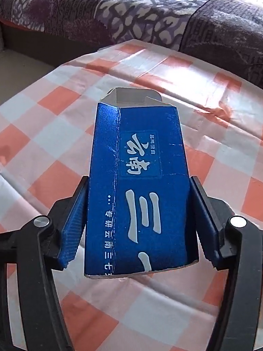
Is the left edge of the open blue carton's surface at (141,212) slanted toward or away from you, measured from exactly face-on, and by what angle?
Toward me by 4°.

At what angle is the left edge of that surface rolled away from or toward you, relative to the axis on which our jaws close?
Toward me by 3°.

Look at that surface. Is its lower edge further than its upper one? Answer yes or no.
No.

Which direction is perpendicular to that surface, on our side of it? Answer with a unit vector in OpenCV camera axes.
(0.02, -0.44, -0.90)

